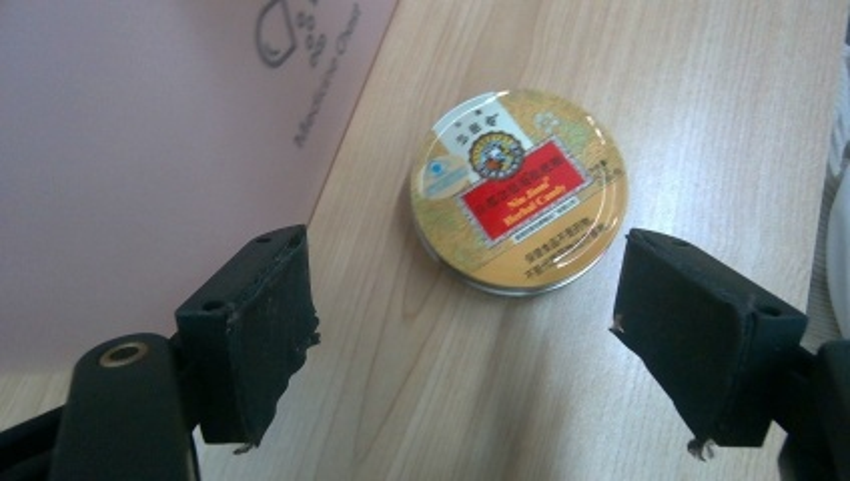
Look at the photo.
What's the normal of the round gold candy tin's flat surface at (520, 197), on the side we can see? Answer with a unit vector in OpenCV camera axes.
(-0.11, -0.28, -0.95)
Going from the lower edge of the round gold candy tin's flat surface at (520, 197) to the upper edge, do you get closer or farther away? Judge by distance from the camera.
farther away
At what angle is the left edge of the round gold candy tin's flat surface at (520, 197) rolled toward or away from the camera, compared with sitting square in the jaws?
away from the camera by 6°
